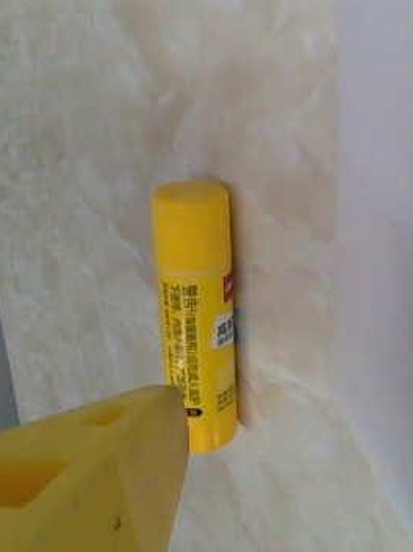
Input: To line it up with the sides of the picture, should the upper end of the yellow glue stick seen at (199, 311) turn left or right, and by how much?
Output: turn it right by 5 degrees
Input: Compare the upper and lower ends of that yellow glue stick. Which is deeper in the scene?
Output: the lower end
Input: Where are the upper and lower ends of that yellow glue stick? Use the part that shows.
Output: (188, 181) and (211, 450)
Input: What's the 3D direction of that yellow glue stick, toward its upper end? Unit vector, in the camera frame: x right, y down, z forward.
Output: (-0.09, -0.92, -0.39)
